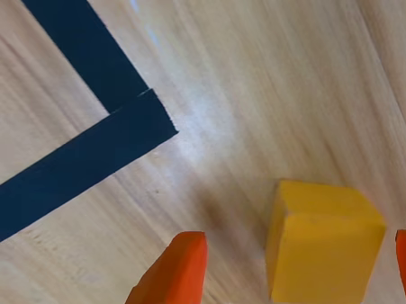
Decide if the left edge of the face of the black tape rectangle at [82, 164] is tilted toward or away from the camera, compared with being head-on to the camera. Away
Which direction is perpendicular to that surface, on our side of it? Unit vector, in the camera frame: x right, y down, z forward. (-0.12, 0.21, -0.97)
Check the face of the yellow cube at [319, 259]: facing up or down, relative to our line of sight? Down
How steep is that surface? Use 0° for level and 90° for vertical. 1 degree
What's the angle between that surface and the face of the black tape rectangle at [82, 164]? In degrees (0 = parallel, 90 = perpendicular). 1 degree
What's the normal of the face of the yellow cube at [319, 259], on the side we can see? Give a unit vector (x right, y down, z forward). (-0.13, 0.21, -0.97)
